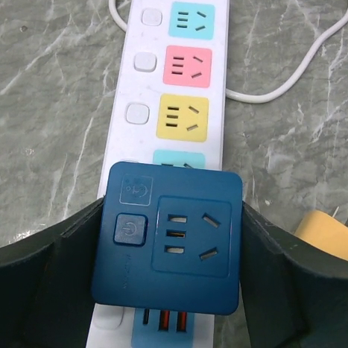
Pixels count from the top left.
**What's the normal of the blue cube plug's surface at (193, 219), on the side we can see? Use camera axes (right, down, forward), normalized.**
[0.00, -0.30, -0.95]

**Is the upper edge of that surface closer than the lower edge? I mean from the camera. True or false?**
false

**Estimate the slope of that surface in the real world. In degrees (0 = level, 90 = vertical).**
1 deg

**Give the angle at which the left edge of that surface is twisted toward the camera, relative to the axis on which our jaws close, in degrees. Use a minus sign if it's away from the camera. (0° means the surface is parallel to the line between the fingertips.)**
2

